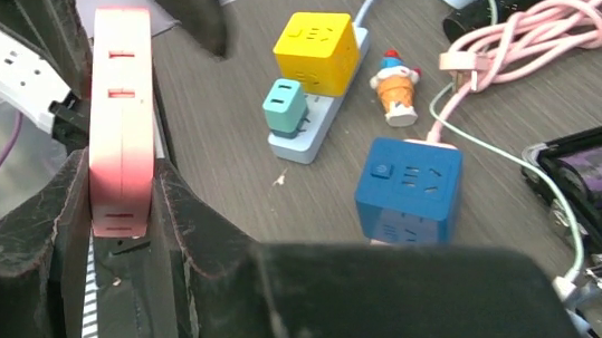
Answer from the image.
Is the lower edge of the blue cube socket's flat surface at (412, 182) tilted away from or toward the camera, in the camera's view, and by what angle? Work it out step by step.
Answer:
Normal (right, down, forward): (-0.19, -0.53, -0.82)
Result: 31 degrees toward
